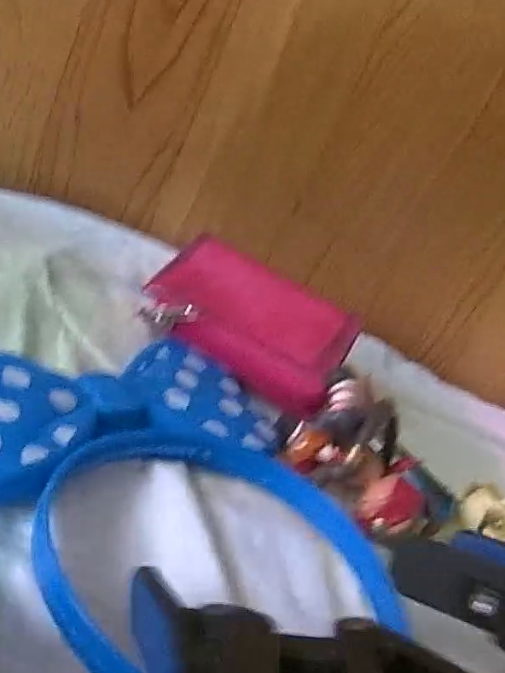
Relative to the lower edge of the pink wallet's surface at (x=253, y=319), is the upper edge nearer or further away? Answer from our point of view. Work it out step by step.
Normal (right, down, forward): x=0.25, y=-0.69, z=-0.68
Result: Further away

